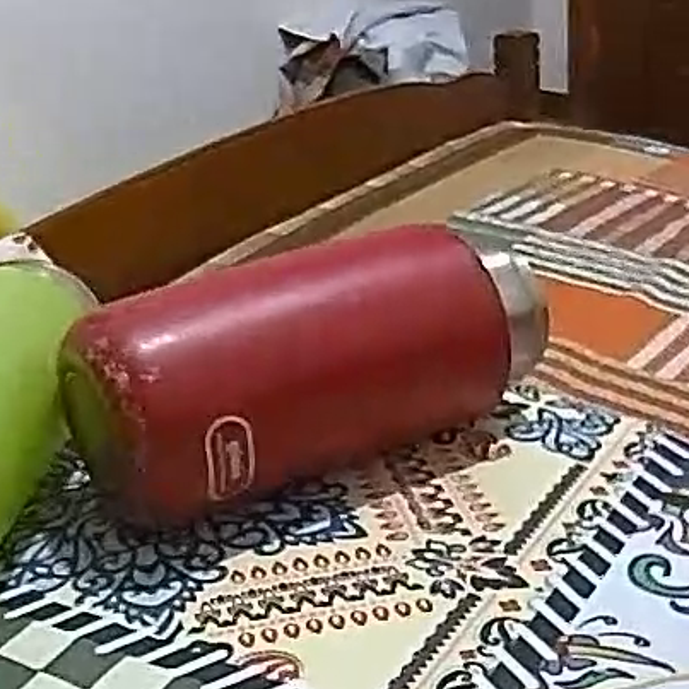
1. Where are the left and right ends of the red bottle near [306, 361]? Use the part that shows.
[77, 448] and [541, 292]
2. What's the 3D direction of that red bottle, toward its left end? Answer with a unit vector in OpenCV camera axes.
(-0.84, 0.29, -0.45)
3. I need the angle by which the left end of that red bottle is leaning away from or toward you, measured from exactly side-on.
26° toward me
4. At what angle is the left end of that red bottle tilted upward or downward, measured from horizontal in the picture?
19° downward
